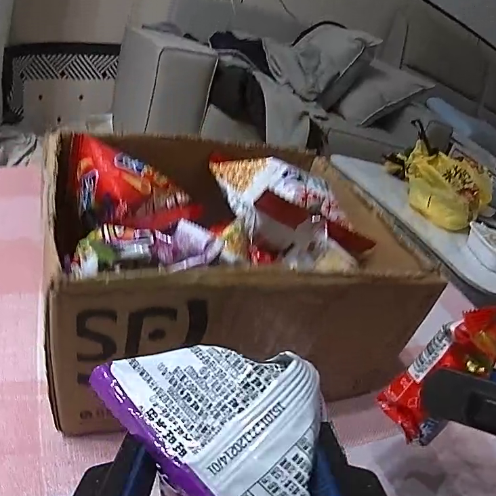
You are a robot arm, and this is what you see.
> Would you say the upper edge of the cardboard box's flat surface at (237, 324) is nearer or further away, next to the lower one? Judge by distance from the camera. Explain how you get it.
Normal (right, down, forward): x=0.33, y=0.59, z=-0.73
Result: Nearer.
